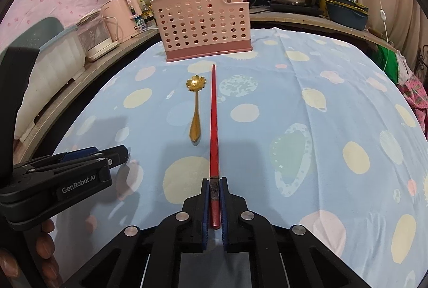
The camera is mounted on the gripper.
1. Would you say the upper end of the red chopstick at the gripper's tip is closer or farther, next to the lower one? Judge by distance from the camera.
farther
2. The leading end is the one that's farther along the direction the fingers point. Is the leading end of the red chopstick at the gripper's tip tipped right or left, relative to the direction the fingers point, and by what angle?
1° left
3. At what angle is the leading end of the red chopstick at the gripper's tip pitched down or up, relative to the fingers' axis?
34° up
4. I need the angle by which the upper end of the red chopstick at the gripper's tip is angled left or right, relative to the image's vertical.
1° left
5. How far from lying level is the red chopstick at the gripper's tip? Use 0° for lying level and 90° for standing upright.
2°
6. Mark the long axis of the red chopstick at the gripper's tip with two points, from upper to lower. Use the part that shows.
(213, 64) and (215, 229)
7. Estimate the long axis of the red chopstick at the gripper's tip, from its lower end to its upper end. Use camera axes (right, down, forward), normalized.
(-0.01, -0.76, 0.65)
